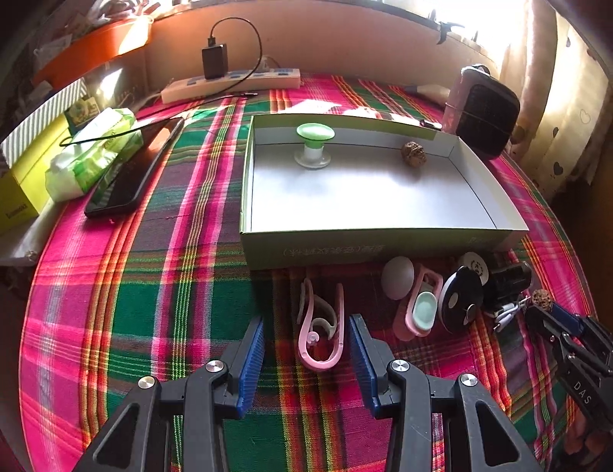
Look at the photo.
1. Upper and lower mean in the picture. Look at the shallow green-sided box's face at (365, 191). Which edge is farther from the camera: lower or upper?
Upper
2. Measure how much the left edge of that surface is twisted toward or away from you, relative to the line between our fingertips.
4° toward
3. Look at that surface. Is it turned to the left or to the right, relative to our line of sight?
Right
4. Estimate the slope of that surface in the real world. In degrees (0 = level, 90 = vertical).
1°
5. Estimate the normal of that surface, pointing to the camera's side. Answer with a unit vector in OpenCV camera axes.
(0.08, -0.59, -0.80)
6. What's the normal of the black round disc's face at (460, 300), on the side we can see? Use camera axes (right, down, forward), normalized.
(0.23, 0.03, -0.97)
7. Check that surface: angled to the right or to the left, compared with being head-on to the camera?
Right
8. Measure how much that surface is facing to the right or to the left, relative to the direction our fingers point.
13° right
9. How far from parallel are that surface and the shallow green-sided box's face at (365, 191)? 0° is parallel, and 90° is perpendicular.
38°
